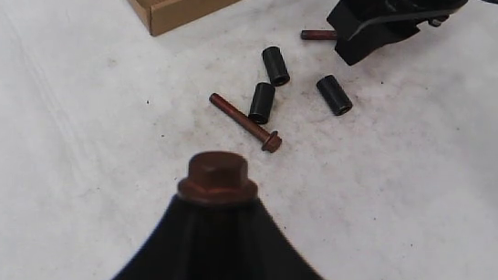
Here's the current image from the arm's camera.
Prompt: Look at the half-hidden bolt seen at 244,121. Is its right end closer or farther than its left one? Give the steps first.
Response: Ends: right 278,148; left 211,96
Axis, left to right (right, down, forward): [0.75, 0.59, -0.29]
Result: Closer.

